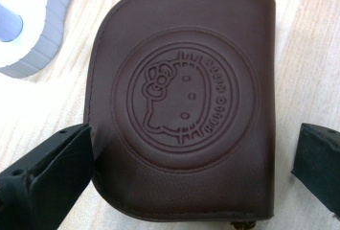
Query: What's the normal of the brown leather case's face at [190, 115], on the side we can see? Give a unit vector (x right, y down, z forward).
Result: x=-0.22, y=-0.13, z=-0.97
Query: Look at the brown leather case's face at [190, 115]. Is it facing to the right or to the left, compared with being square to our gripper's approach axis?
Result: To the left
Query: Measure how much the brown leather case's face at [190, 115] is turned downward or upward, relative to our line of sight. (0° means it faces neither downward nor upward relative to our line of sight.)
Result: Upward by 8 degrees
